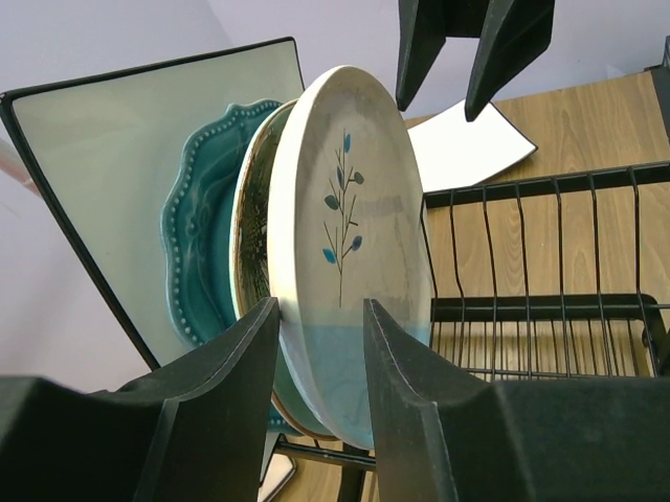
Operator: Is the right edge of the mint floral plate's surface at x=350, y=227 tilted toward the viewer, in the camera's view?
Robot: no
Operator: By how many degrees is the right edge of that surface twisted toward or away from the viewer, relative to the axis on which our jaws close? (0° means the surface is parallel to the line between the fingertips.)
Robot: away by 62°
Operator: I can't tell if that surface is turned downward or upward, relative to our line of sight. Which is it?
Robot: up
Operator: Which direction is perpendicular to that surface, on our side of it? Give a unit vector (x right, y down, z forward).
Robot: (0.87, -0.07, -0.48)
